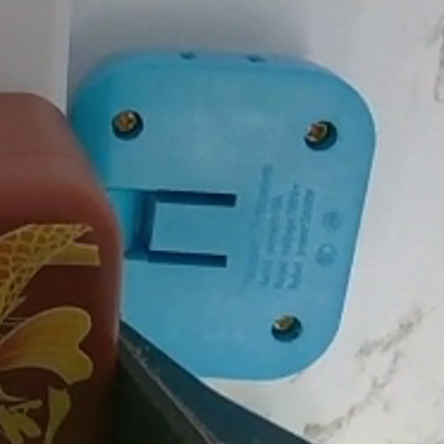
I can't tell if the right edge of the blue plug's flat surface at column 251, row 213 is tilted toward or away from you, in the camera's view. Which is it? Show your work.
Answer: Normal (right, down, forward): x=0.24, y=0.29, z=-0.93
Result: Away from me.
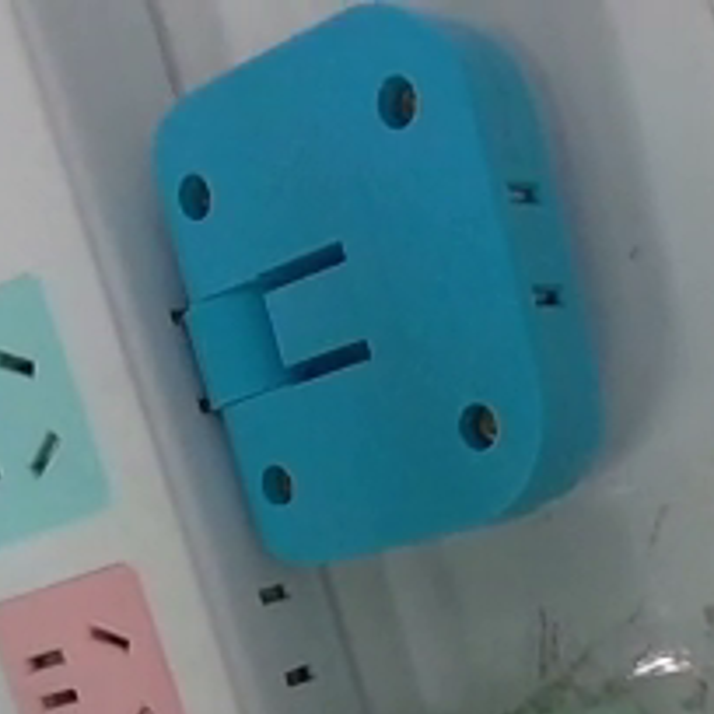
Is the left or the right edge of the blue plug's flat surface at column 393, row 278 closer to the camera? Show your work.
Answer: Normal (right, down, forward): x=-0.59, y=0.05, z=-0.80
Result: The right edge.
